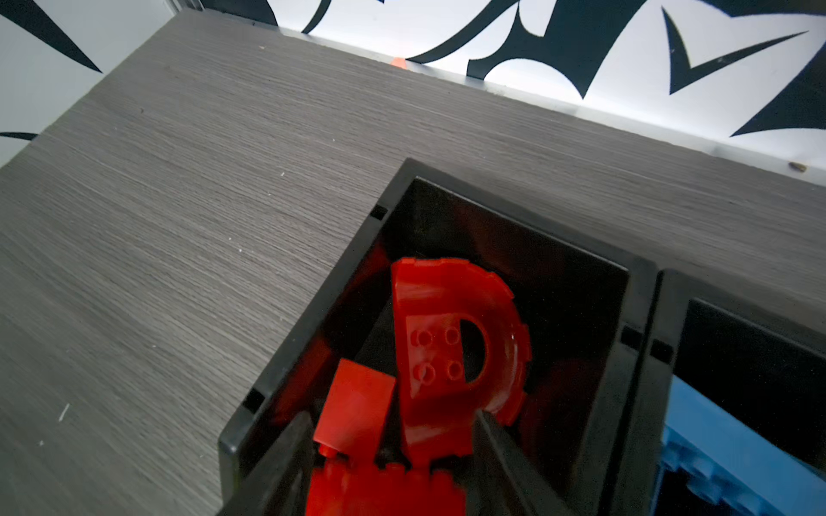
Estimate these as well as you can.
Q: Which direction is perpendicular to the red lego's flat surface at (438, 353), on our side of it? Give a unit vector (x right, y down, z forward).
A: (0.19, -0.33, -0.92)
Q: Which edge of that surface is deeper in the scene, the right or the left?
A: the right edge
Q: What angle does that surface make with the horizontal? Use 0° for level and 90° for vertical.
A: 13°
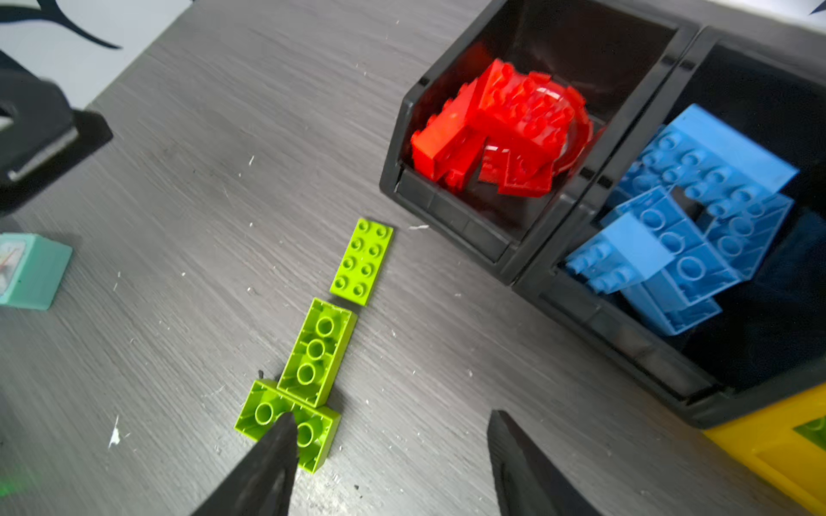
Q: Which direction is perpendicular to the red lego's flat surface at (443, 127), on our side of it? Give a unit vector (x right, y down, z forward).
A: (-0.09, -0.27, -0.96)
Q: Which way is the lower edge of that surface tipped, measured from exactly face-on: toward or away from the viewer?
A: toward the viewer
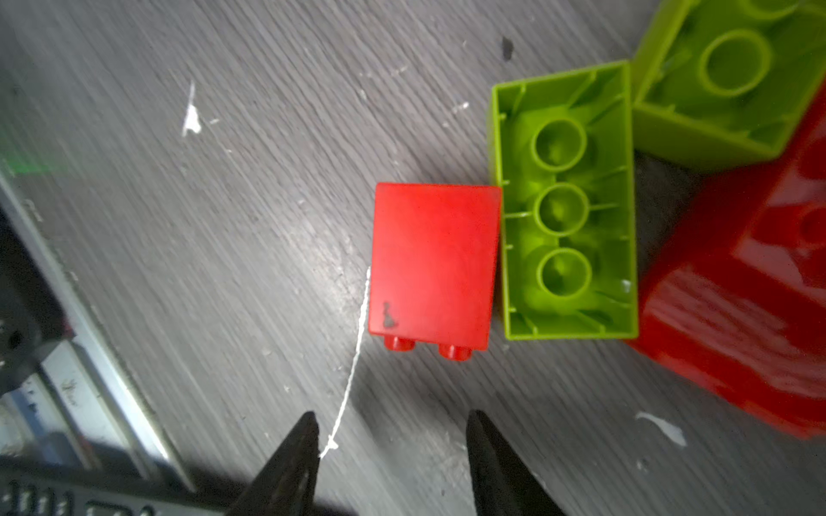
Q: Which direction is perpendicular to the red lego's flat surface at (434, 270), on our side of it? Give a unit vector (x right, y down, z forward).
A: (-0.16, 0.07, -0.98)
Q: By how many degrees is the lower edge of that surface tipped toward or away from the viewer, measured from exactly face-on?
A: away from the viewer by 7°
